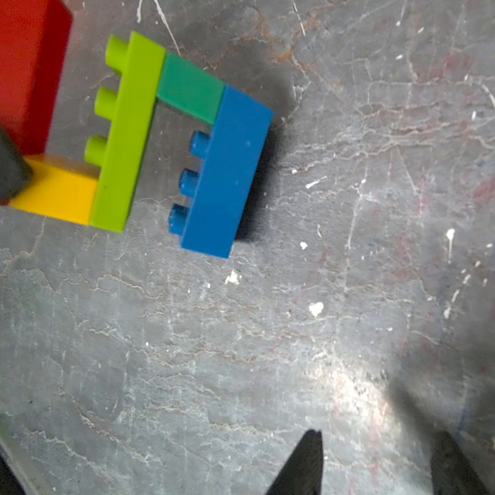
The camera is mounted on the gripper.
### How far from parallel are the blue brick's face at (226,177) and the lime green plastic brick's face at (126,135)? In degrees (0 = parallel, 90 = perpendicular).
4 degrees

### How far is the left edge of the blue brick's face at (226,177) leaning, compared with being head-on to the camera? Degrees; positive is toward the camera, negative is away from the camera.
7

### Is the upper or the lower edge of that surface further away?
lower

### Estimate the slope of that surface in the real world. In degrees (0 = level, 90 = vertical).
62 degrees

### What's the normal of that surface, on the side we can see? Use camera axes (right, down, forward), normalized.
x=0.18, y=0.32, z=-0.93

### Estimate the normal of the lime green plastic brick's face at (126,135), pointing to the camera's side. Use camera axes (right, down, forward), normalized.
x=0.13, y=0.28, z=-0.95

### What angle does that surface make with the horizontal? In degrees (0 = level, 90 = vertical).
58 degrees

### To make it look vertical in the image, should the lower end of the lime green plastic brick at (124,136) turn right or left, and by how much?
turn it 10 degrees right

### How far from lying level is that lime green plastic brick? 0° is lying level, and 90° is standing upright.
3 degrees

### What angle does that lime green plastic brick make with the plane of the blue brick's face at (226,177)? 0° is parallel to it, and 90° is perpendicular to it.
2 degrees

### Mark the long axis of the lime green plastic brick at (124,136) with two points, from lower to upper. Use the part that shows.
(107,229) and (143,36)

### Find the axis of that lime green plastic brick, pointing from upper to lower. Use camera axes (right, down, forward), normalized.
x=-0.25, y=0.94, z=0.23

